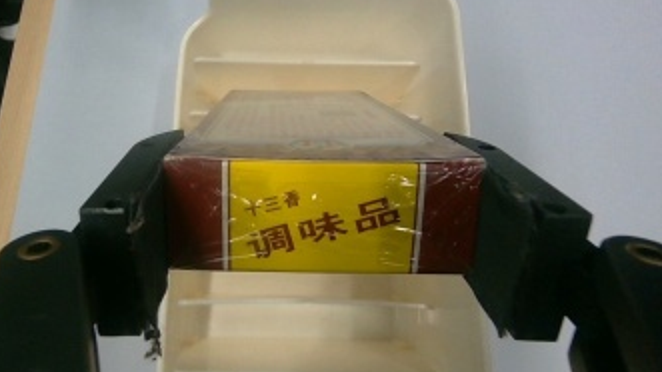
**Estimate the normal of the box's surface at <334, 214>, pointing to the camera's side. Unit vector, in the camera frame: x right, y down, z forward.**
(0.13, 0.35, -0.93)

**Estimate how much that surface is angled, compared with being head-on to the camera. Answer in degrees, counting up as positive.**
-24

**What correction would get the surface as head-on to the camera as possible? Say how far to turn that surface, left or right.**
Turn it 8° left.

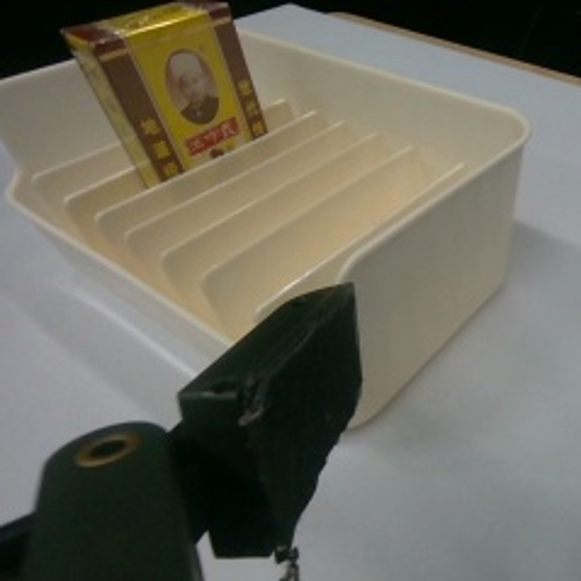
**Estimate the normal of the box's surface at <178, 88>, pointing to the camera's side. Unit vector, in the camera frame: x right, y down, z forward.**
(0.62, 0.42, -0.66)

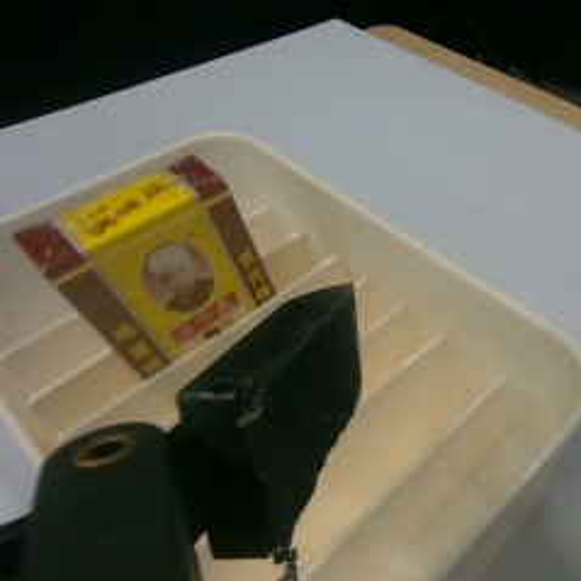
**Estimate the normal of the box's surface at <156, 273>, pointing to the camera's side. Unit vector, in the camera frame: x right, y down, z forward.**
(0.56, 0.51, -0.65)

